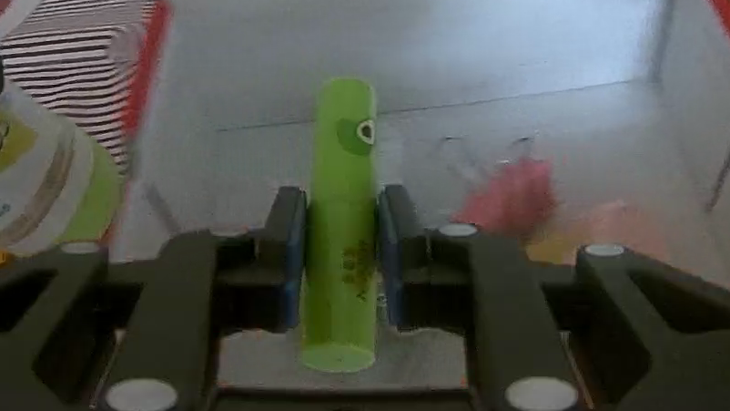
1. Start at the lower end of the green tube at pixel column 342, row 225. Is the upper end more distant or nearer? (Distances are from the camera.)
more distant
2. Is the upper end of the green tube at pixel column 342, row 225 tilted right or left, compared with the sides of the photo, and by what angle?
3 degrees right
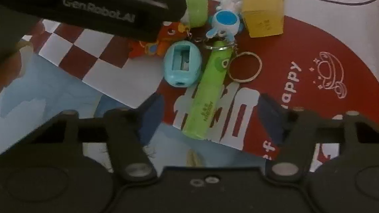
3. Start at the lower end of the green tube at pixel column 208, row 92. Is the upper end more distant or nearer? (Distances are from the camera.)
more distant
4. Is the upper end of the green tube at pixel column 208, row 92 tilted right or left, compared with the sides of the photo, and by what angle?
18 degrees right
